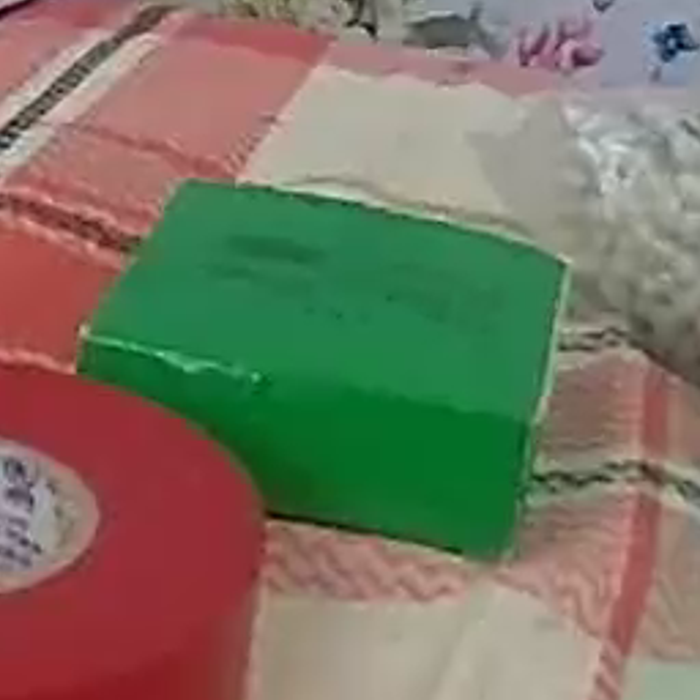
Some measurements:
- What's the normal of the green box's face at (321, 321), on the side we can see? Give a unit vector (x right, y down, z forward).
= [0.13, -0.89, -0.43]
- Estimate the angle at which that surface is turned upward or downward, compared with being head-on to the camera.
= 65° up.
